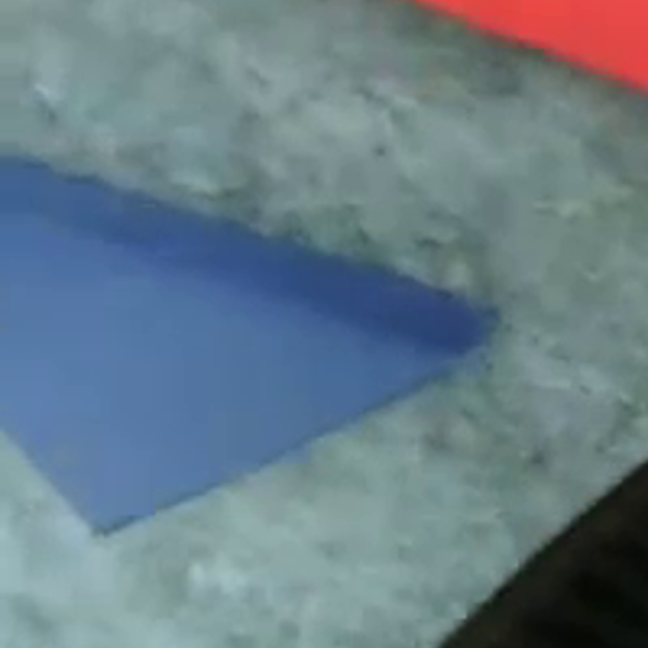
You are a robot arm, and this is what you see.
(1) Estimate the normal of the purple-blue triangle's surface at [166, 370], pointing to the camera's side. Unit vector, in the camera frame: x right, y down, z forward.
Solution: x=-0.48, y=0.55, z=-0.68
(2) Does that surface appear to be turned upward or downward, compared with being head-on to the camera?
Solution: Down
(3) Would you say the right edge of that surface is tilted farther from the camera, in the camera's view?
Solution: No
